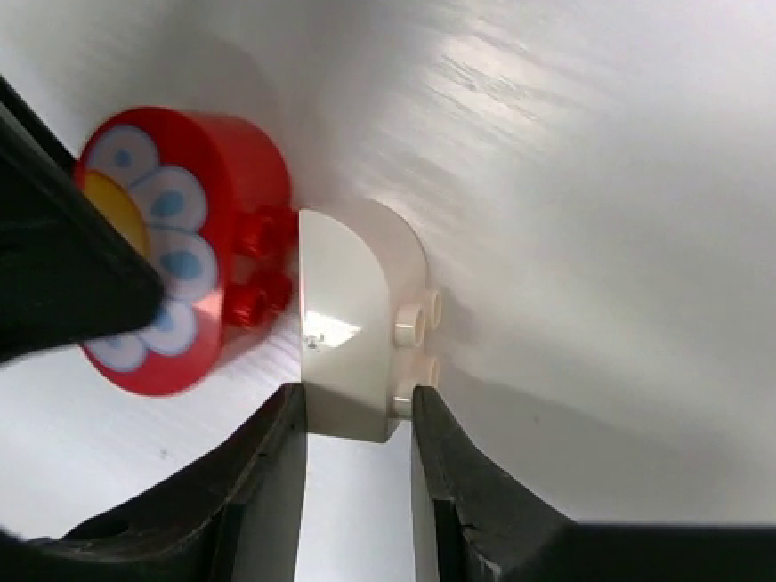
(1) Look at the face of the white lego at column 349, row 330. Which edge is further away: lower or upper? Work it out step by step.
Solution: Normal (right, down, forward): x=-0.21, y=0.18, z=-0.96
Result: Lower
